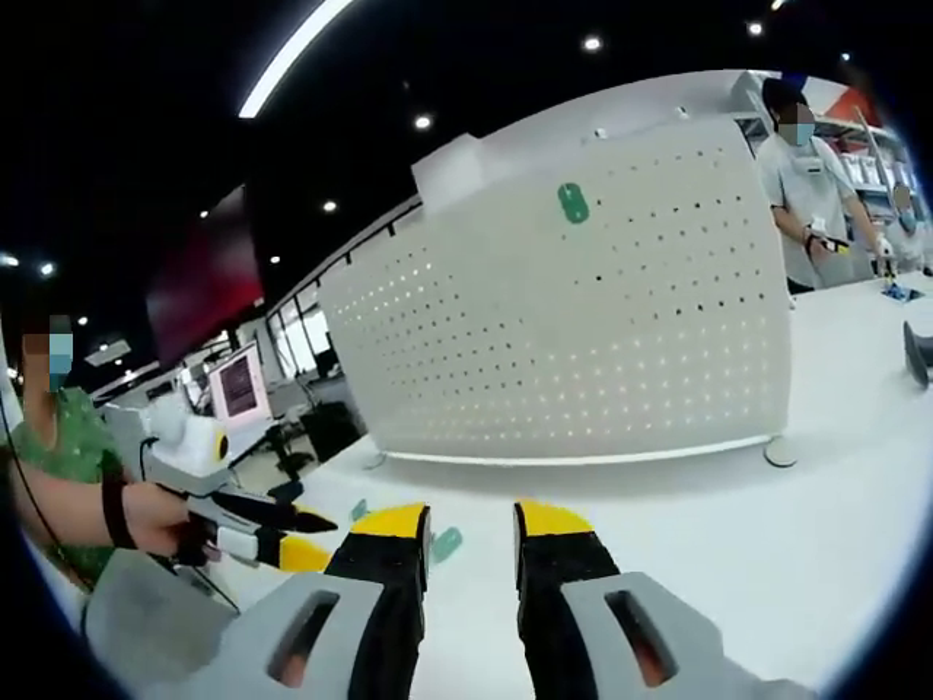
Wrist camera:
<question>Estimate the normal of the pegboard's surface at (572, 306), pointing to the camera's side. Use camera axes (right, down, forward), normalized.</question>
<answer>[-0.51, 0.31, -0.80]</answer>
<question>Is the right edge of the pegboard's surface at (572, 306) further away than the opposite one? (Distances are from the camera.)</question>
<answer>no</answer>
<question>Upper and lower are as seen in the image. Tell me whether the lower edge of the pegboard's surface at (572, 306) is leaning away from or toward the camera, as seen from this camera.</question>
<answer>away from the camera</answer>
